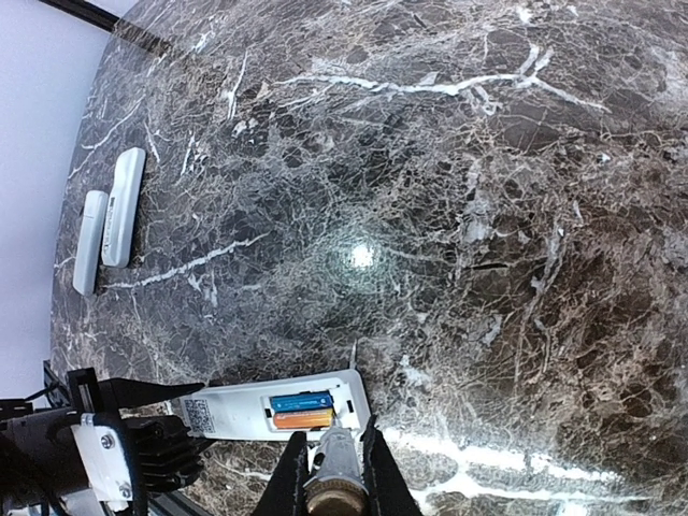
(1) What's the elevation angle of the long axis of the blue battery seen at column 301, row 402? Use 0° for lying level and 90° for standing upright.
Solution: 3 degrees.
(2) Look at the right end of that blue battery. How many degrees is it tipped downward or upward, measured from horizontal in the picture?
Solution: Up by 5 degrees.
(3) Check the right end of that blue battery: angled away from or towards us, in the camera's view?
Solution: Towards.
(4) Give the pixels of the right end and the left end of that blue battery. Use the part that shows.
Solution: column 332, row 399 and column 270, row 404
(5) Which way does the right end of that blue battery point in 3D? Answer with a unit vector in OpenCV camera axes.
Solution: (0.87, -0.28, -0.41)
